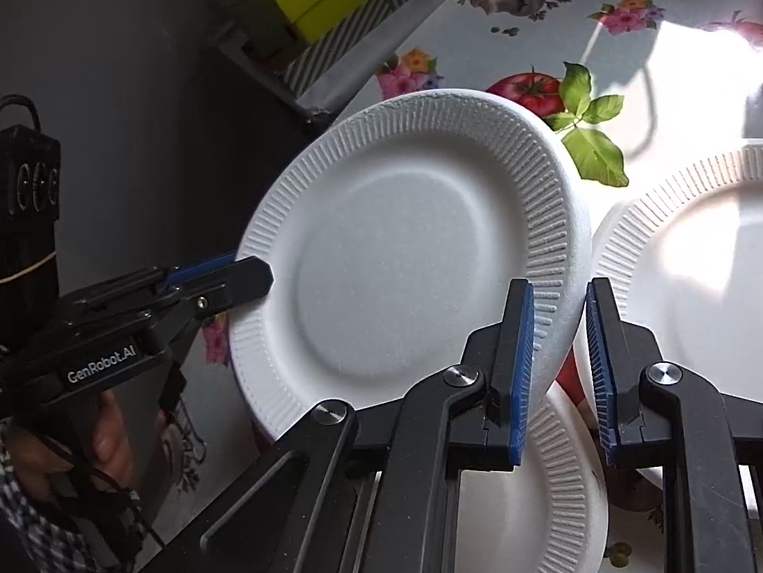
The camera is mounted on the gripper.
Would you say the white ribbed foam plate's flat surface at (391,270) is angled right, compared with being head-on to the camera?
No.
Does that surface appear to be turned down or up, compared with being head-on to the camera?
Up.
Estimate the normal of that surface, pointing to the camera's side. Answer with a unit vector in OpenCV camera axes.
(-0.56, -0.29, -0.78)
